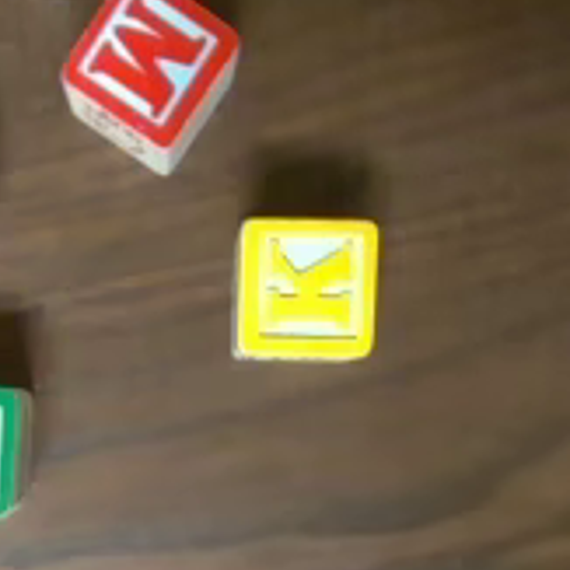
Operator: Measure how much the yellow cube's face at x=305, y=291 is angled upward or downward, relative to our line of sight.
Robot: 4° up
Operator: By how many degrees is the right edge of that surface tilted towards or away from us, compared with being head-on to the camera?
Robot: 5° away
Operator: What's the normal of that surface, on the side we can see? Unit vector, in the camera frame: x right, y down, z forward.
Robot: x=0.07, y=-0.07, z=-0.99
